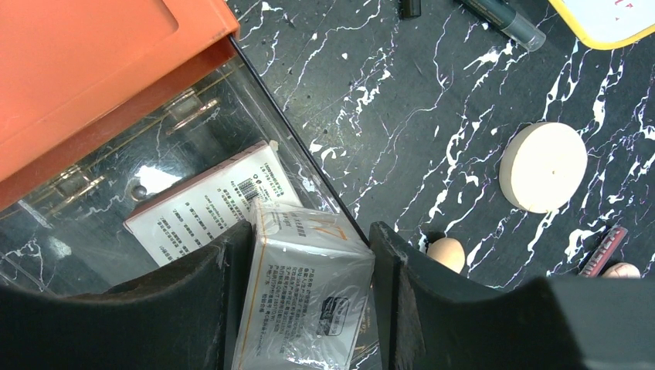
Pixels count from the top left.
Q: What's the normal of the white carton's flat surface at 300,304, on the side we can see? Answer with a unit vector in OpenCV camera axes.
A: [0.21, 0.19, -0.96]
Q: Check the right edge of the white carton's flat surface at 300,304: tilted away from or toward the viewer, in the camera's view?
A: Away from the viewer.
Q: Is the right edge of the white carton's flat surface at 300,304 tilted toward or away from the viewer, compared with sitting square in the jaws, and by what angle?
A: 11° away from the viewer.
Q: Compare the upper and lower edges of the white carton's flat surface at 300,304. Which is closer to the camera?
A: The upper edge.
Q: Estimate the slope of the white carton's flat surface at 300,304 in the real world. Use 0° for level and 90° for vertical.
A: 3°.
